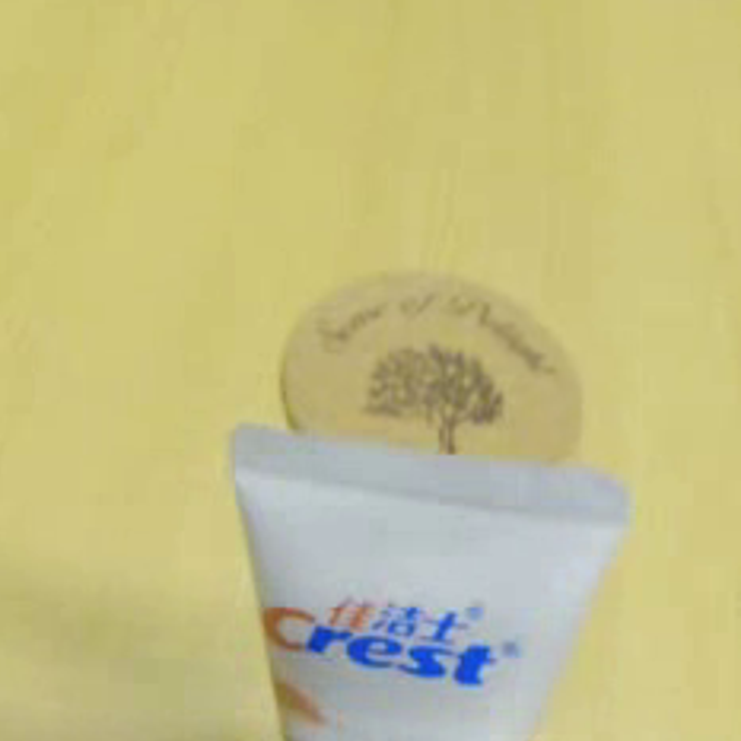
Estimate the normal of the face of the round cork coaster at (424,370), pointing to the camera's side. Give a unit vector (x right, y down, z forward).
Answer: x=0.19, y=-0.59, z=-0.79
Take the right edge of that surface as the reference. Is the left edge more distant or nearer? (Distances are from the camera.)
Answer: Nearer
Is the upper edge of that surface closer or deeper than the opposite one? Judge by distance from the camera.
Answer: Deeper
